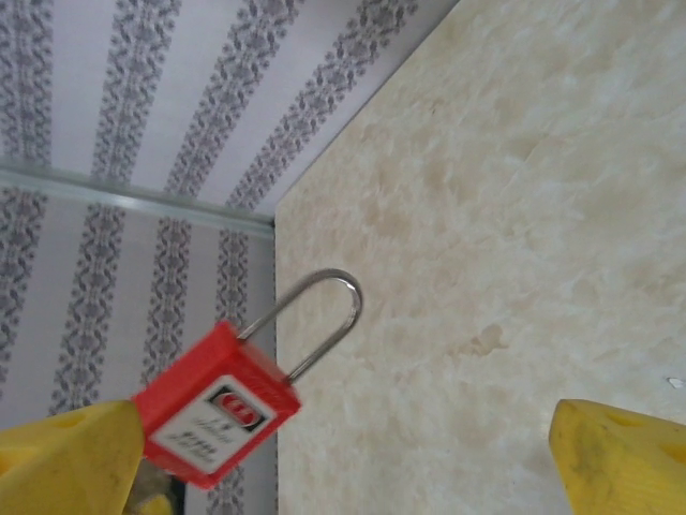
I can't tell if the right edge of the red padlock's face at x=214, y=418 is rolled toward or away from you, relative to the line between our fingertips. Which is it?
away from me
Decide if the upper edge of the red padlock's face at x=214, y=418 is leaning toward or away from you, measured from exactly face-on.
toward me
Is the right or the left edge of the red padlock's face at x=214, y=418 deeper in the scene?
the right edge
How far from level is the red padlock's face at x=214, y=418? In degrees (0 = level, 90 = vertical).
87°
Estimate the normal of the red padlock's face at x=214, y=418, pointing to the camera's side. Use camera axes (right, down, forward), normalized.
[0.40, 0.30, -0.86]
